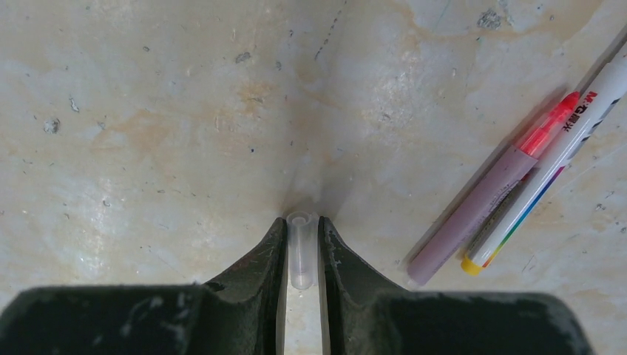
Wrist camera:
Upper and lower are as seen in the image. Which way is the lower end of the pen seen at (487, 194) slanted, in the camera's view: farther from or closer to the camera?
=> farther
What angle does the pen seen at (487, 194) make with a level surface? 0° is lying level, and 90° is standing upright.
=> 1°
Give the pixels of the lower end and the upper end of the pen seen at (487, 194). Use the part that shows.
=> (412, 279) and (577, 93)
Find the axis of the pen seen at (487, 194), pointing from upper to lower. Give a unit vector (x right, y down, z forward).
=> [-0.45, 0.79, 0.43]
